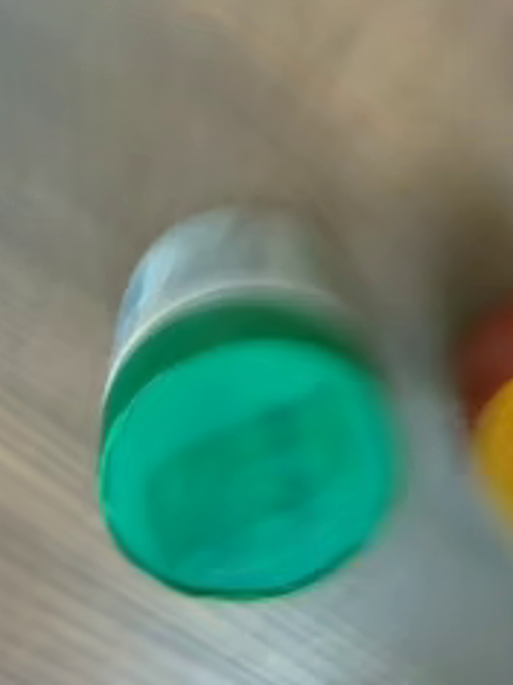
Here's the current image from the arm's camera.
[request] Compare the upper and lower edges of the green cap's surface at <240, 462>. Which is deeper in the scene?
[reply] Lower
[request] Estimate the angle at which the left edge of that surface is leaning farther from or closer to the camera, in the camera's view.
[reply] 5° closer
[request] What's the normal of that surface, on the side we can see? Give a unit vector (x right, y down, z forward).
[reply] x=0.08, y=0.39, z=-0.92
